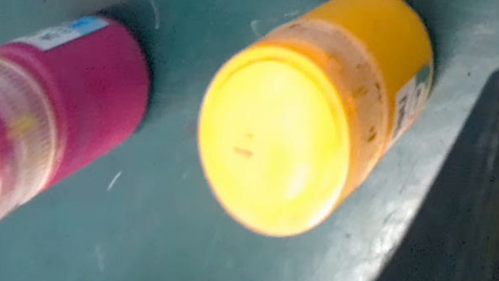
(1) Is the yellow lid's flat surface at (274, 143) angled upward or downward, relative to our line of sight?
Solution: Down
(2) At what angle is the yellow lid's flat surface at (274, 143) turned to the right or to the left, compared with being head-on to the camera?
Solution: Left by 39°
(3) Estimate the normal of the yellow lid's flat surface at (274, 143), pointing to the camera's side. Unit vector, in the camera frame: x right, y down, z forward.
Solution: [-0.60, 0.40, -0.69]
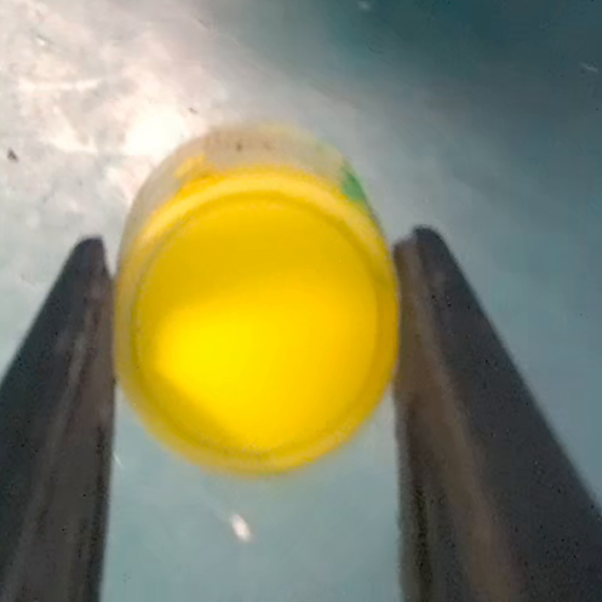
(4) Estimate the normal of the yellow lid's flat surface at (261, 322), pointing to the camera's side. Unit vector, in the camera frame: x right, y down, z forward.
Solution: [0.07, 0.49, -0.87]
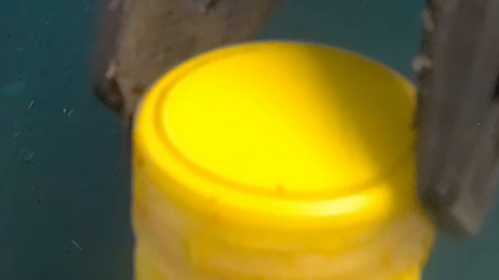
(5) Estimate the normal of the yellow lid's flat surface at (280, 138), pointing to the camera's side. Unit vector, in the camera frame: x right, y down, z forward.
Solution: [0.03, -0.77, -0.64]
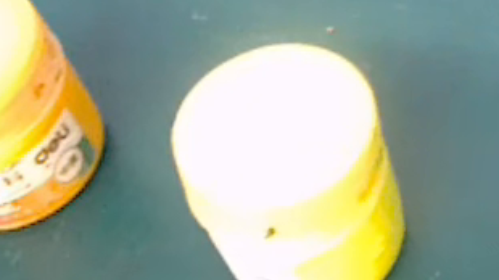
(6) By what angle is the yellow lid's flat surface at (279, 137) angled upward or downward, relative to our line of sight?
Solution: Up by 34°
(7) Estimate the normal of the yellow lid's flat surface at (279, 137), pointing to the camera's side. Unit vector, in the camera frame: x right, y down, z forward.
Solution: [-0.24, -0.55, -0.80]
